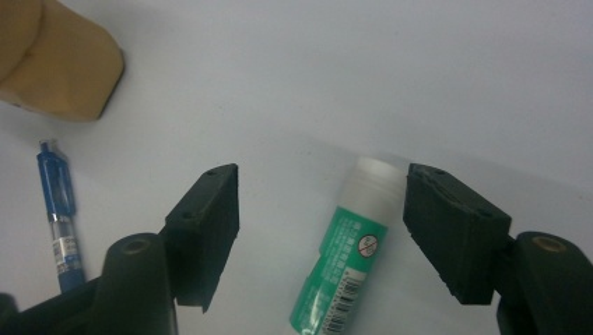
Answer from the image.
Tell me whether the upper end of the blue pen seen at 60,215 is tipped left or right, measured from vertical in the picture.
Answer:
Left
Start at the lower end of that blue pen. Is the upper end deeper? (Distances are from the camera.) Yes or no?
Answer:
Yes
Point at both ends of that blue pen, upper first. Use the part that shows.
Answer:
49,141 and 71,289
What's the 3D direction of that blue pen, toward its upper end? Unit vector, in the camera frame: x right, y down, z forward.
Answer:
x=-0.36, y=-0.89, z=0.29
